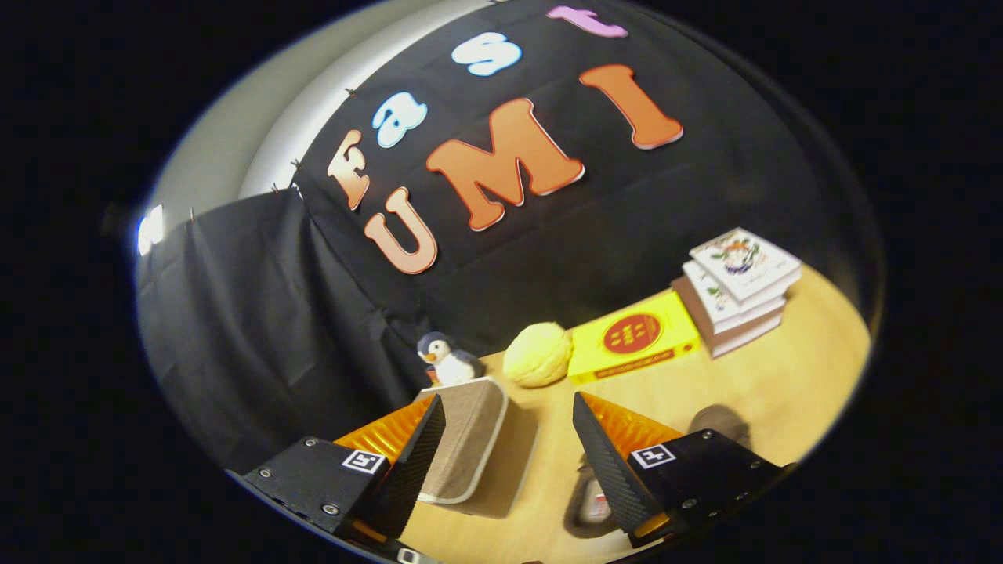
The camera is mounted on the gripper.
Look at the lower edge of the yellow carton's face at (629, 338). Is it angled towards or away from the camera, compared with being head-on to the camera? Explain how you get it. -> Normal (right, down, forward): (-0.55, -0.79, -0.25)
Result: towards the camera
